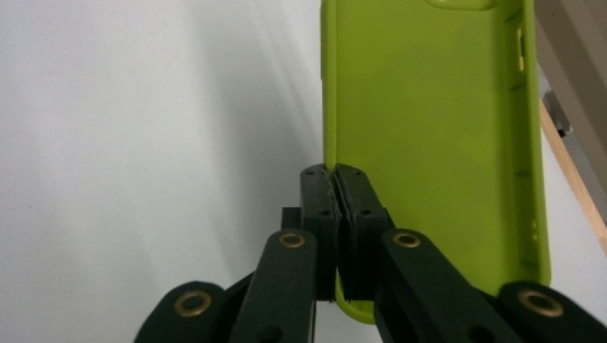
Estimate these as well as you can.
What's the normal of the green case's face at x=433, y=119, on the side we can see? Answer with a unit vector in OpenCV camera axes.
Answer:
x=0.03, y=-0.05, z=-1.00
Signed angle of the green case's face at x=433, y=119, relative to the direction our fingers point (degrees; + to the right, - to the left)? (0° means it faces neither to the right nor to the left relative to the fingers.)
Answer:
1
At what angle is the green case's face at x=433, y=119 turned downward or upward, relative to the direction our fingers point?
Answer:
20 degrees up
